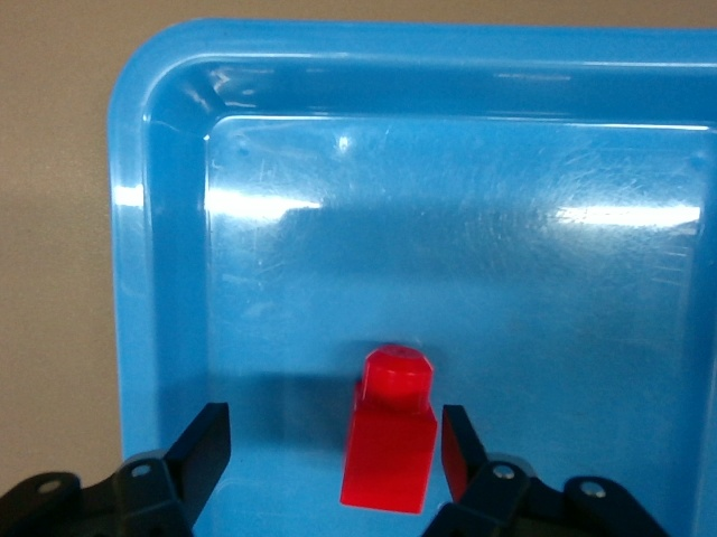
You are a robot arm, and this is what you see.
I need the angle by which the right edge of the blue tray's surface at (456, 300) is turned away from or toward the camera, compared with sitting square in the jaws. 1 degree away.
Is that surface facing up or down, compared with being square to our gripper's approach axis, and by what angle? 2 degrees down.
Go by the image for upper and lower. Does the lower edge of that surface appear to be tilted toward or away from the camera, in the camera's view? Away.
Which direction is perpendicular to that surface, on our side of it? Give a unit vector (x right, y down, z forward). x=0.01, y=0.12, z=-0.99
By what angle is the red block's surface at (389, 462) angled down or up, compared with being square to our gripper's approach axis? 2 degrees down.
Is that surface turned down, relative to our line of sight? Yes.
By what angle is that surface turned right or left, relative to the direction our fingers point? 0 degrees.
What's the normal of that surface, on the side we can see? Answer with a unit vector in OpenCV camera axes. x=-0.01, y=0.11, z=-0.99
